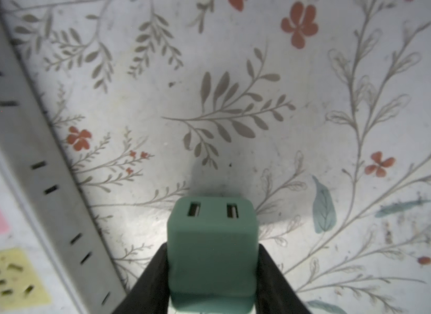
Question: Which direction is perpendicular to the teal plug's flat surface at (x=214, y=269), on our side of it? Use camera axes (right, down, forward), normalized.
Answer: (0.03, 0.18, -0.98)

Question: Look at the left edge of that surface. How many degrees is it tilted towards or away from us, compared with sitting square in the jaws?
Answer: 0 degrees.

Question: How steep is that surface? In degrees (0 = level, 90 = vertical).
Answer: 8 degrees.

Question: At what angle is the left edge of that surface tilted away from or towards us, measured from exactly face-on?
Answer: 2 degrees towards.

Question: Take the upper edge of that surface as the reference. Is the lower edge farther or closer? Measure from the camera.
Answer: Farther.

